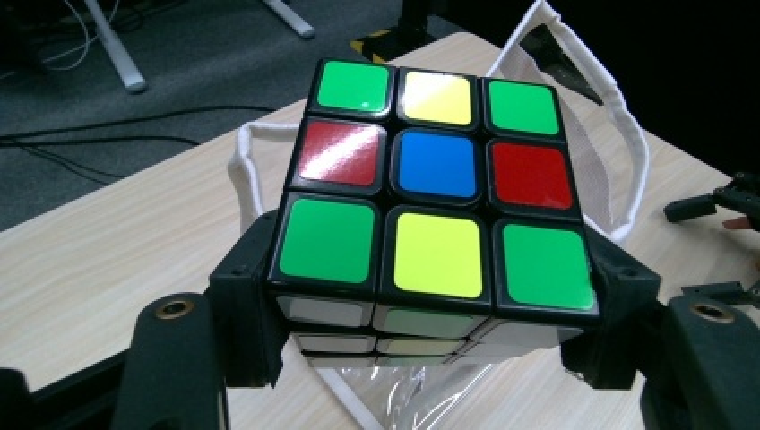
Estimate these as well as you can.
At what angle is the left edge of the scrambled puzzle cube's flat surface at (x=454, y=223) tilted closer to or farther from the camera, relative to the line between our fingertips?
3° closer
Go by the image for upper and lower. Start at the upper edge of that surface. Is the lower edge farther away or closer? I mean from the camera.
Closer
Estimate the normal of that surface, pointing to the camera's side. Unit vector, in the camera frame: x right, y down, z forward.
x=0.05, y=-0.50, z=-0.87
